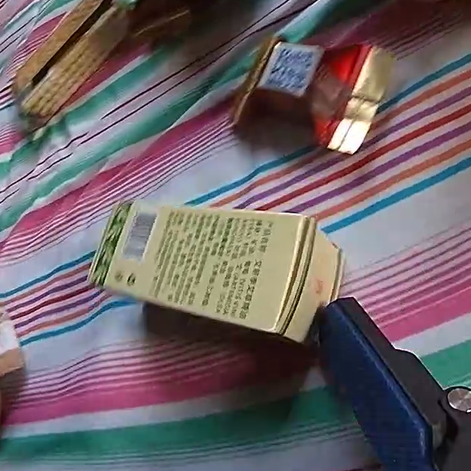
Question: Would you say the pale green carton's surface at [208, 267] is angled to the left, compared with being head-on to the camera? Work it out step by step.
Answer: Normal (right, down, forward): x=-0.53, y=-0.31, z=-0.79
Result: Yes

